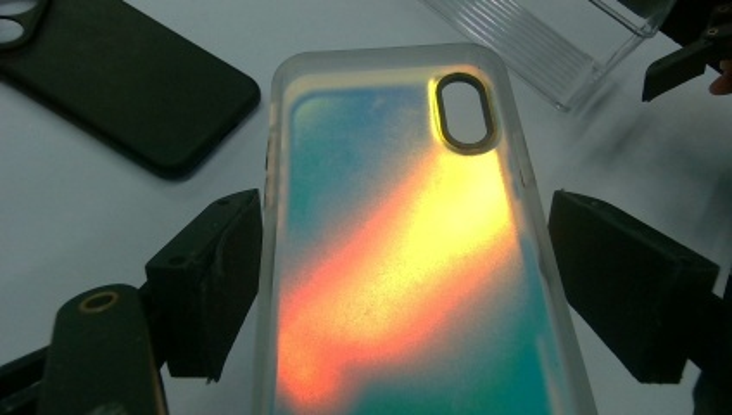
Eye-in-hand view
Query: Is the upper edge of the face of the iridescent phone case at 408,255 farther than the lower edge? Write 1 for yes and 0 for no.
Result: 1
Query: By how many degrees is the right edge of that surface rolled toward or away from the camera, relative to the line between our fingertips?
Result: toward the camera by 2°
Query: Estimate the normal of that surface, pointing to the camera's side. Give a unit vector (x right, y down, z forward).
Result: (-0.04, -0.35, -0.94)
